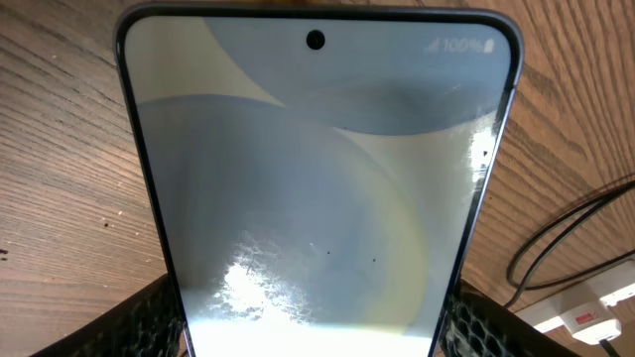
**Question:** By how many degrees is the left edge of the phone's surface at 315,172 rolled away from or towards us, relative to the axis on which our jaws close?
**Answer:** 2° away from us.

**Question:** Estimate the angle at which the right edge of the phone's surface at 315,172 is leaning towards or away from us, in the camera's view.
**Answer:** 3° towards us.

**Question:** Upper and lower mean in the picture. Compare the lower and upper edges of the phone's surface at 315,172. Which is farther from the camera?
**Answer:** The lower edge.

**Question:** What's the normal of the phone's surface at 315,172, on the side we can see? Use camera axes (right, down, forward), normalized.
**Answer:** x=-0.04, y=0.43, z=-0.90

